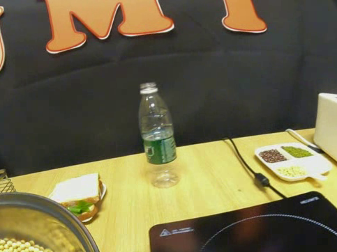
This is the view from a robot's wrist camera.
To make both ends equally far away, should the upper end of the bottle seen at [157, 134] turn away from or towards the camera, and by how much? turn it away from the camera by 10°
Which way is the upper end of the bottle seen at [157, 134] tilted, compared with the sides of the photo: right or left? left
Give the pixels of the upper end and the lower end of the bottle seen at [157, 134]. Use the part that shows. [147, 82] and [166, 187]
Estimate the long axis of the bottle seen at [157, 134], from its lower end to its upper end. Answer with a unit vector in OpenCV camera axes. x=-0.13, y=-0.98, z=-0.13
